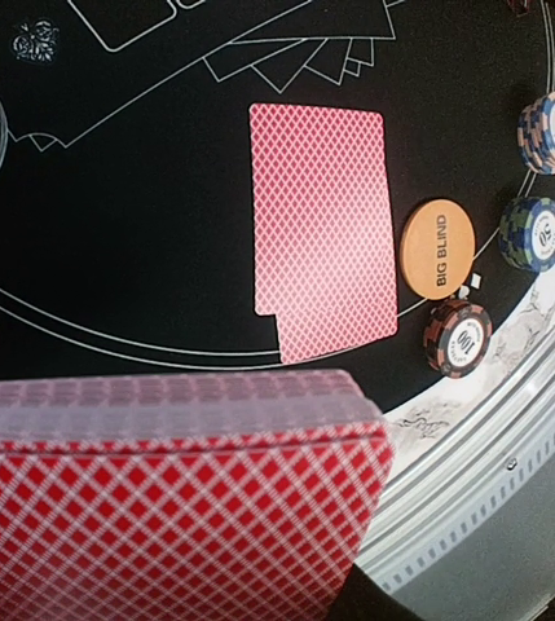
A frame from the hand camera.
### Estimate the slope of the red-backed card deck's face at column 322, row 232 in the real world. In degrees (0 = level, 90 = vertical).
1 degree

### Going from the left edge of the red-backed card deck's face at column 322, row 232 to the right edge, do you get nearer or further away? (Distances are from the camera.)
Further away

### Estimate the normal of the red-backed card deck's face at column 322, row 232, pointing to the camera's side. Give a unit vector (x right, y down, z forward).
x=0.34, y=0.27, z=-0.90

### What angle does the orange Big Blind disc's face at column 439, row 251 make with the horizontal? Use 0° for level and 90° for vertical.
2 degrees

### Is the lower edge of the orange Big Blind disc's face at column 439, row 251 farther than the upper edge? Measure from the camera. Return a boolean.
True

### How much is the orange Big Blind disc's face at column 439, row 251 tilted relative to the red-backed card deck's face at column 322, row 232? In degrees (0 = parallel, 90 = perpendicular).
1 degree

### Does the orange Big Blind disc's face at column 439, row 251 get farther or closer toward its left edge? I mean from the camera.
Closer

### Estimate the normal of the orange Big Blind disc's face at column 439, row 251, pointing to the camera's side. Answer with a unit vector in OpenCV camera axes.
x=0.32, y=0.26, z=-0.91

